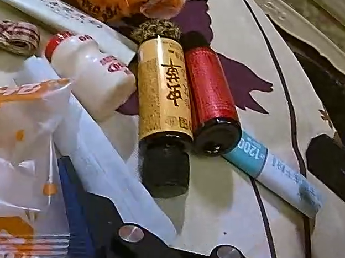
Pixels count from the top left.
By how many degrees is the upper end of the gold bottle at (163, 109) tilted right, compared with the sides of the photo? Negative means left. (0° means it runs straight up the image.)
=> -3
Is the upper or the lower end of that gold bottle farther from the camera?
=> the upper end
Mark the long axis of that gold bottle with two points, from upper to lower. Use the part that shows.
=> (155, 21) and (164, 198)
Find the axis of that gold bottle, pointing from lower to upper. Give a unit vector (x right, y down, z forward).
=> [-0.05, -0.92, 0.38]
